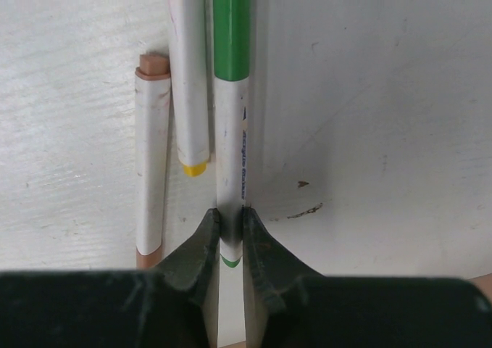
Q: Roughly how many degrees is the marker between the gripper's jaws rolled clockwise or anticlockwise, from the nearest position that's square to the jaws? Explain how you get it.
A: Ends: upper (233,0); lower (229,267)
Axis, lower to upper (right, down, forward): (0.04, -0.84, -0.54)
Fingers: (-0.02, -0.77, 0.64)
Result: 1 degree clockwise
